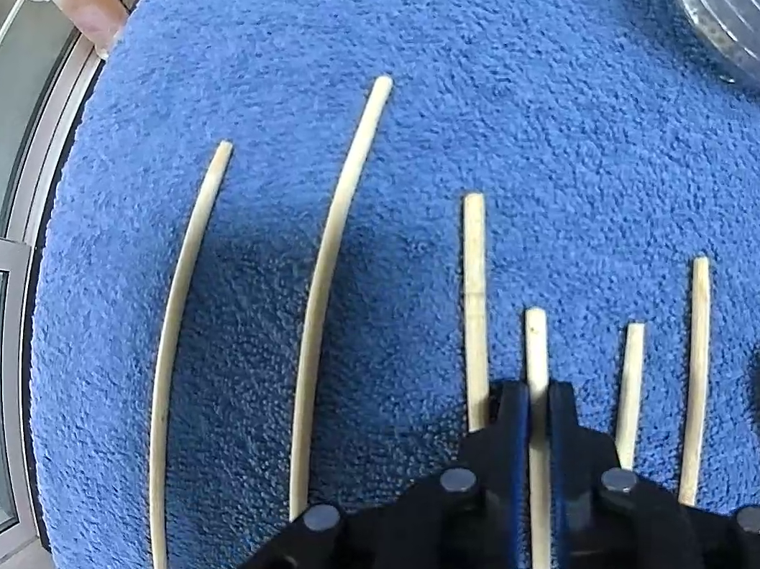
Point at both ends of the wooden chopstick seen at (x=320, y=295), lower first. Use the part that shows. (x=296, y=522) and (x=383, y=74)
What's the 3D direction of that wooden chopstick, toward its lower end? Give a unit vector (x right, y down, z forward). [-0.21, 0.98, -0.03]
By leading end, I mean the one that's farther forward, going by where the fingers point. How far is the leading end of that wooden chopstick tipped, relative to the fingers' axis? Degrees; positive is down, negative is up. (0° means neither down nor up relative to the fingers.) -68
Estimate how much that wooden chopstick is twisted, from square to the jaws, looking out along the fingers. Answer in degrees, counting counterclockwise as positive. -11
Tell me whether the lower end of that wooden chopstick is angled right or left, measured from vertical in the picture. left
